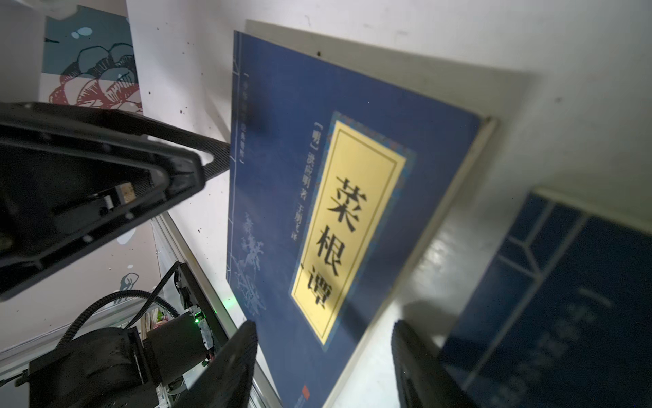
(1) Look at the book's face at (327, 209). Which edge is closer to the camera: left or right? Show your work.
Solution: Normal (right, down, forward): (-0.72, 0.19, -0.67)
Result: right
